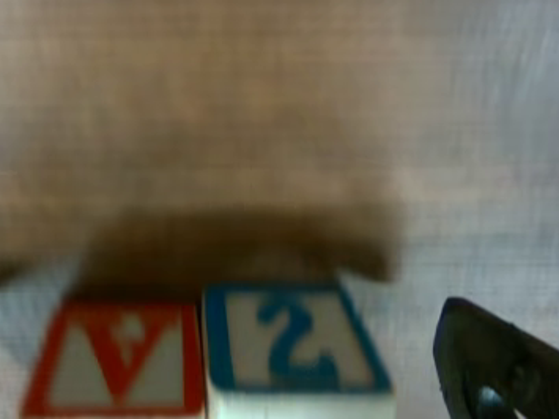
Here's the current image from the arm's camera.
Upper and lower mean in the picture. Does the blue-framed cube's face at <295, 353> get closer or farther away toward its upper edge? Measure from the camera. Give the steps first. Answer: Normal (right, down, forward): [0.07, -0.89, -0.44]
Result: farther away
